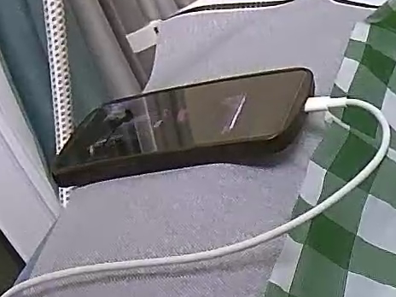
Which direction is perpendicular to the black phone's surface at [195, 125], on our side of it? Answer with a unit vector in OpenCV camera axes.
[-0.34, -0.80, -0.50]

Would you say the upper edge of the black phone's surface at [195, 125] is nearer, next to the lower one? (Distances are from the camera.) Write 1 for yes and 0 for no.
0

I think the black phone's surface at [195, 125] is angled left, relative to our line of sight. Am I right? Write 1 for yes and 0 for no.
1

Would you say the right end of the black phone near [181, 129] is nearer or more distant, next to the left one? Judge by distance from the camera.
nearer

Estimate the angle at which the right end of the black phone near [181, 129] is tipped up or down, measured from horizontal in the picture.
up by 12°

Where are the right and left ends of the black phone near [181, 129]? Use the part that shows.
[316, 105] and [49, 161]

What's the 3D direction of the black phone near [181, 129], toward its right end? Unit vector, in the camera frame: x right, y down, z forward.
[0.91, -0.14, -0.38]

